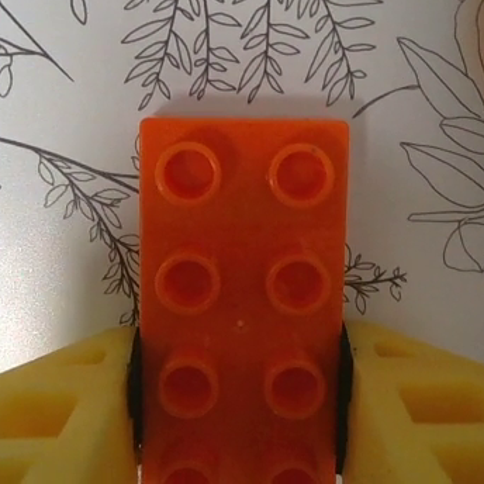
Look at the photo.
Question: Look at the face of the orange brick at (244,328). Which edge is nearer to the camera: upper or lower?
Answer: Upper

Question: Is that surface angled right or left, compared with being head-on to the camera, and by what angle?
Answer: 1° right

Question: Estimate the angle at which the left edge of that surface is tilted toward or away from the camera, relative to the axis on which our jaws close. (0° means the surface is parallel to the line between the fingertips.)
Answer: 0°

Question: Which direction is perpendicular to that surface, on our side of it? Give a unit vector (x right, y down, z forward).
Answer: (0.02, 0.24, -0.97)

